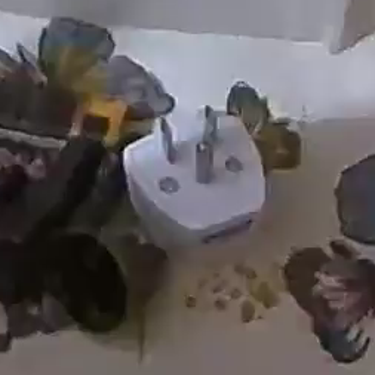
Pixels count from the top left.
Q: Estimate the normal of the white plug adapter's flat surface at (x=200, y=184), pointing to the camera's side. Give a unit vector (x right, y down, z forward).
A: (0.01, -0.36, -0.93)
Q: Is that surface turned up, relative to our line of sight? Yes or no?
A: Yes
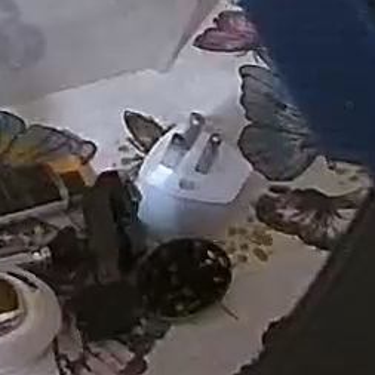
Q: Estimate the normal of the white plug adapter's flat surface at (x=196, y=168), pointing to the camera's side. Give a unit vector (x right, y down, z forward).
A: (0.27, -0.59, -0.76)
